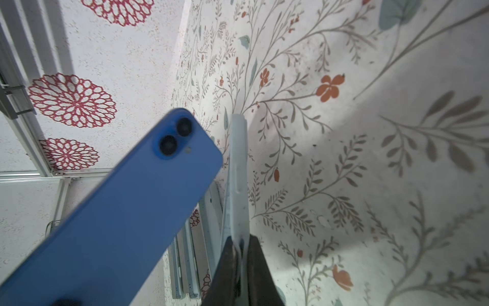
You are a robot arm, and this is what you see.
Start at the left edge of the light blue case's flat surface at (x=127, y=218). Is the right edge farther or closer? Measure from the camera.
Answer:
Farther
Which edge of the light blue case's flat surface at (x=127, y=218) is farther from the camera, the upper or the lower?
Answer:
Lower
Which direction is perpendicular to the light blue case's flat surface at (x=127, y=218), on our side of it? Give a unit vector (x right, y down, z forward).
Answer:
(0.71, 0.16, -0.69)
